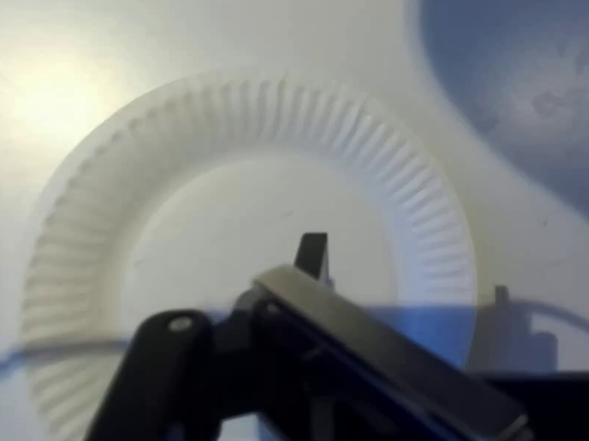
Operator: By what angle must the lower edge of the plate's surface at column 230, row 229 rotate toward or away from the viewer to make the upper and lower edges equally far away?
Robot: Turn it 3 degrees toward the viewer
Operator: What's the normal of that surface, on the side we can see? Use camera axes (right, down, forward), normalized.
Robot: (0.16, 0.04, -0.99)
